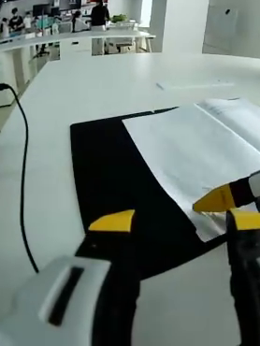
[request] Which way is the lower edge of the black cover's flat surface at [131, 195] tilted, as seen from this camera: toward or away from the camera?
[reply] toward
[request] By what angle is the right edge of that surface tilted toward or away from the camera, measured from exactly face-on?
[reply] toward by 5 degrees
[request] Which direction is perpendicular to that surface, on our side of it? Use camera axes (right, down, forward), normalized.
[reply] (-0.06, -0.71, -0.70)
